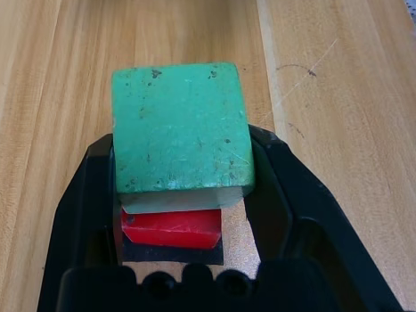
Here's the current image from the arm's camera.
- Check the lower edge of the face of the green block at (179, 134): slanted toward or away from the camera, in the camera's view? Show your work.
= Normal (right, down, forward): (0.13, -0.32, -0.94)
Result: toward
